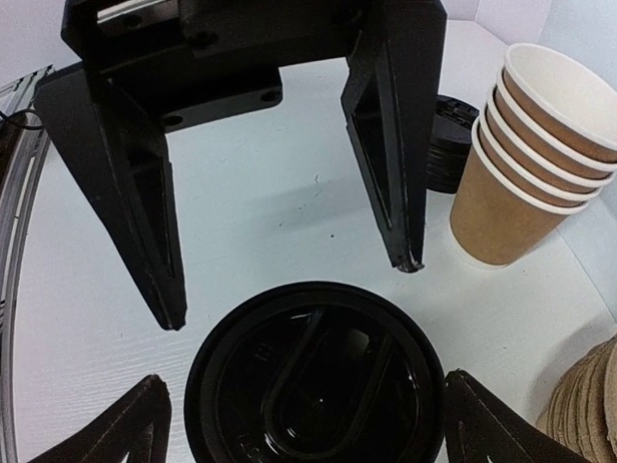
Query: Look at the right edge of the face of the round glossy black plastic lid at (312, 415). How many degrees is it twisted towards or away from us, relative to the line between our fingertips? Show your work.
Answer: Normal (right, down, forward): [0.03, -0.58, -0.81]
Line between the fingertips: [1.00, -0.02, 0.01]
Result: Away by 2°
